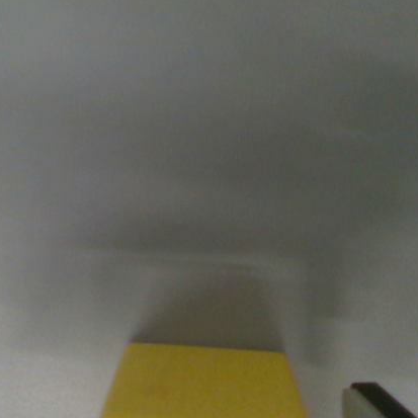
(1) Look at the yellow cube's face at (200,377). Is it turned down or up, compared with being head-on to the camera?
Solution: Up
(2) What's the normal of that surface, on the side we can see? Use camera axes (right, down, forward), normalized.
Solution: [0.04, -0.98, -0.17]
